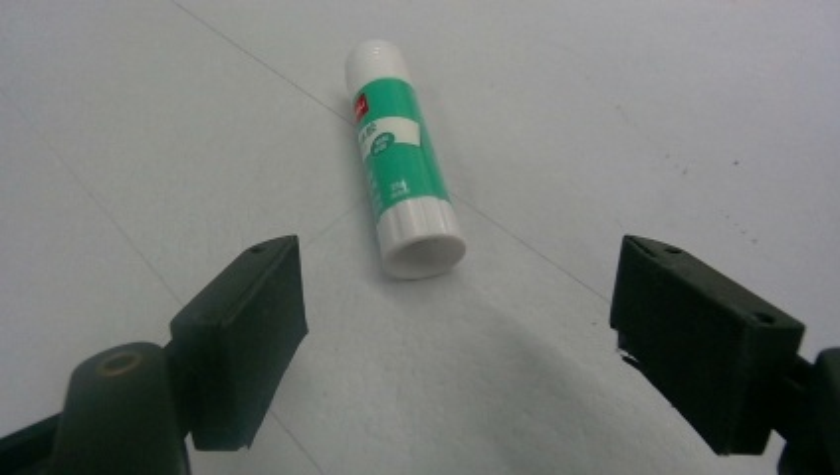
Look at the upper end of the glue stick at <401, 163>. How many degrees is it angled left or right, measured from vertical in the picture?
16° left
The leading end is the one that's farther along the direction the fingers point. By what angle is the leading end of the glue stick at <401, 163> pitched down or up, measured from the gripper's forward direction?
41° up
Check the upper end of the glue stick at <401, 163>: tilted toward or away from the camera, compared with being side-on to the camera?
away from the camera
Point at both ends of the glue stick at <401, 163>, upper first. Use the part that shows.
<367, 41> and <432, 275>
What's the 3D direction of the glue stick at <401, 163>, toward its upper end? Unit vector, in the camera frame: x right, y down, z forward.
[-0.23, -0.83, 0.50]
